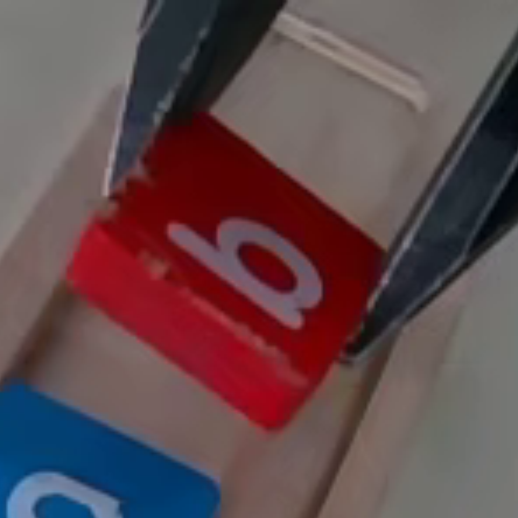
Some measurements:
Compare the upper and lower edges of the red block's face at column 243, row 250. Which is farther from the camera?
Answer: upper
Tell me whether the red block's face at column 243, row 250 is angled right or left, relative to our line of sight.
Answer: right
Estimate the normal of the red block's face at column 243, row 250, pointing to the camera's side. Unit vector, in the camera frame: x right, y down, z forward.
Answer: [0.40, -0.61, -0.69]
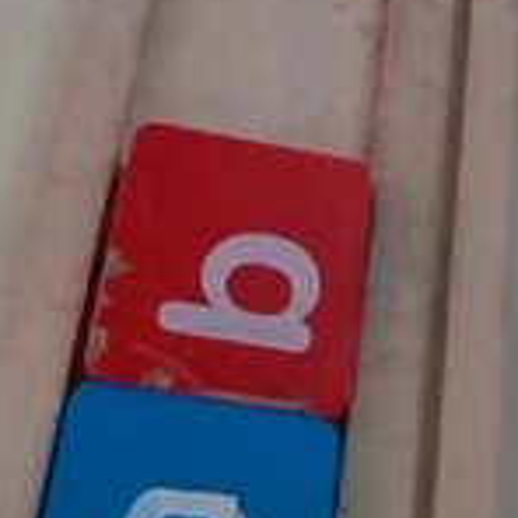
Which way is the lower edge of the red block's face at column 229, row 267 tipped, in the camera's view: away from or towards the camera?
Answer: towards
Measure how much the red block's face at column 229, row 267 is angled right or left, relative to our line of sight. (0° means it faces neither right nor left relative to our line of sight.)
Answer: right by 6°
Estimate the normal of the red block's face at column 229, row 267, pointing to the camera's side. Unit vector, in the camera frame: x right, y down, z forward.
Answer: [0.12, -0.24, -0.96]
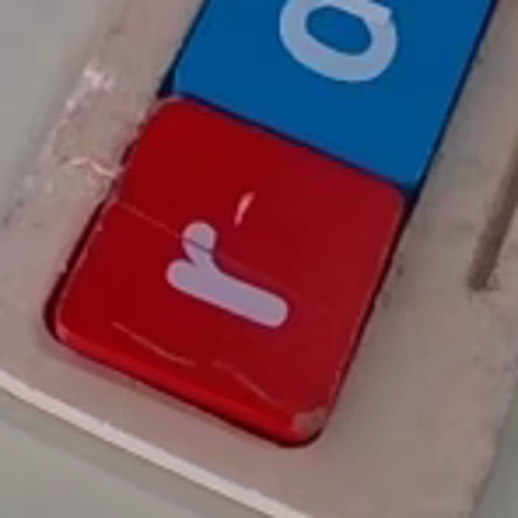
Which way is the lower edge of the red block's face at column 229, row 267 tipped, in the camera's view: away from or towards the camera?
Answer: towards
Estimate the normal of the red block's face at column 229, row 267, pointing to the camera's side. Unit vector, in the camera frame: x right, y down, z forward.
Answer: [0.12, -0.32, -0.94]
